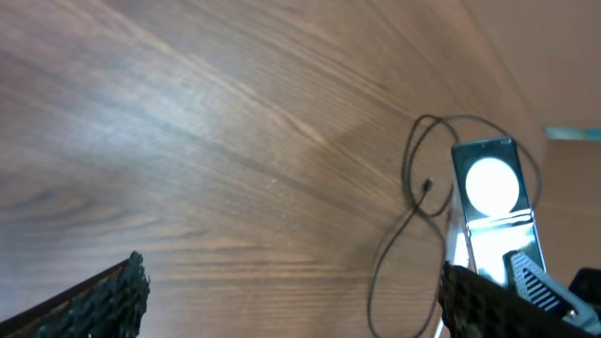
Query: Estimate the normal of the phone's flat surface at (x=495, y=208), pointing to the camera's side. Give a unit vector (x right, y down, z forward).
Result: [0.09, -0.09, -0.99]
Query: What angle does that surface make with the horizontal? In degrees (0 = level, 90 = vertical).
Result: 33 deg.
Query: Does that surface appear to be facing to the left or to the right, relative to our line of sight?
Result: Right.
